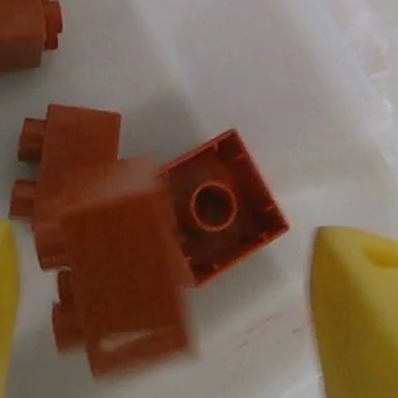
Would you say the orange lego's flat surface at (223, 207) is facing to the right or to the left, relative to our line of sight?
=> Right
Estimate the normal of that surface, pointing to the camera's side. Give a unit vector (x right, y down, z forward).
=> (0.20, 0.01, -0.98)
